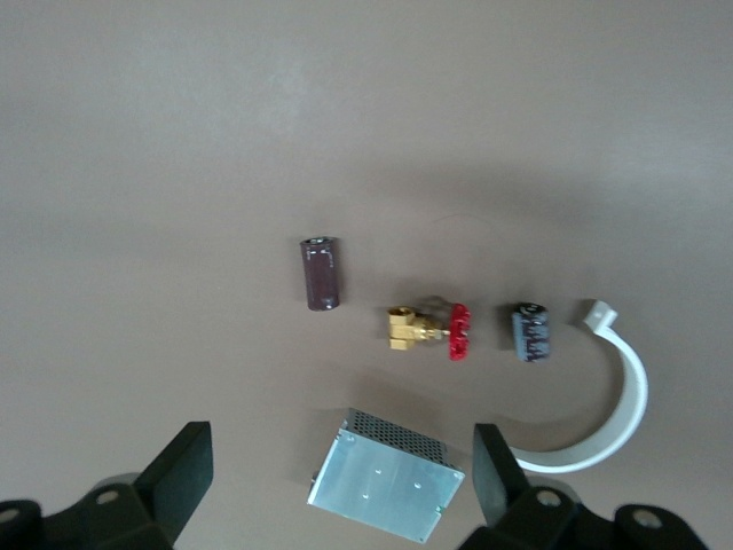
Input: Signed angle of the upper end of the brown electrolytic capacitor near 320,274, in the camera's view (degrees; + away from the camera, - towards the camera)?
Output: -10
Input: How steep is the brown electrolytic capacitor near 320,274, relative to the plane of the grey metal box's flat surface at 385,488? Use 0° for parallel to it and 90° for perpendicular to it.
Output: 5°
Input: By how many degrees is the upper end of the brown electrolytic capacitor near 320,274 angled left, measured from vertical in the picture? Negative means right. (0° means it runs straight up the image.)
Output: 6
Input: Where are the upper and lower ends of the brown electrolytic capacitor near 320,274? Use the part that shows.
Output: 316,237 and 324,310
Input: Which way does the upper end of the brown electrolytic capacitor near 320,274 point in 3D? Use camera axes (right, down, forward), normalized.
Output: [-0.08, -0.98, -0.18]
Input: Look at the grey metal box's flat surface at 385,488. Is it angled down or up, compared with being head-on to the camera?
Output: down
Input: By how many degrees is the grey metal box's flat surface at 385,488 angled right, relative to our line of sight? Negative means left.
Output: 0
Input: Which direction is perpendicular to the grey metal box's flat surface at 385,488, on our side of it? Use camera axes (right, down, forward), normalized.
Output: [-0.04, 0.27, -0.96]
